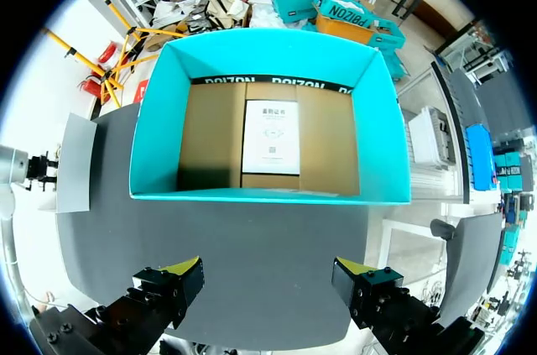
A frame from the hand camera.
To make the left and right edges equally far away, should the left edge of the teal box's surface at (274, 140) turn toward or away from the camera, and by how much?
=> turn it away from the camera by 3°
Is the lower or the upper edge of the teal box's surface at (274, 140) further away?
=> upper
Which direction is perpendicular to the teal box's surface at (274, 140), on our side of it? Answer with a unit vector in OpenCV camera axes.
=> [0.01, -0.11, -0.99]
